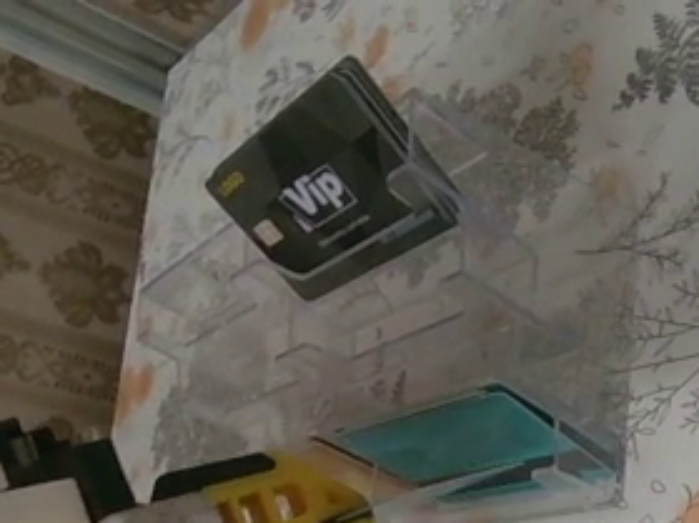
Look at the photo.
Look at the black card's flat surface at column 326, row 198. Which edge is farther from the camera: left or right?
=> The left edge
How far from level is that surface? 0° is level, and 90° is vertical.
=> 61 degrees
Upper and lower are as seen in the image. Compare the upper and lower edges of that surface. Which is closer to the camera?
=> The upper edge
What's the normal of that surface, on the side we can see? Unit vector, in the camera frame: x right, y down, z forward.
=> [-0.45, 0.63, -0.63]
